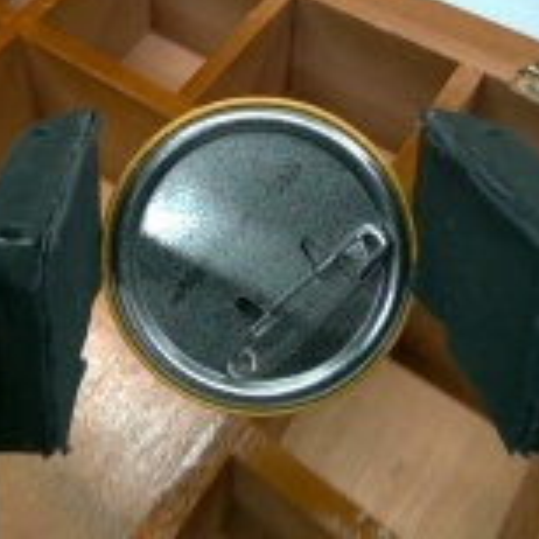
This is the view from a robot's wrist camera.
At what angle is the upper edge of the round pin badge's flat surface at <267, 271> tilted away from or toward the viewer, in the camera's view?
away by 1°

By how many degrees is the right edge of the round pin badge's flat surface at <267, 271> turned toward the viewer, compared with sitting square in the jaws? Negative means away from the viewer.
6

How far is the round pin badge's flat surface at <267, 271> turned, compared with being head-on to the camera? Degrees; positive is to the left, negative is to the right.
0

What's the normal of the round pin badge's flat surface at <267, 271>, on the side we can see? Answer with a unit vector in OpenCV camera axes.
x=0.00, y=-0.02, z=-1.00

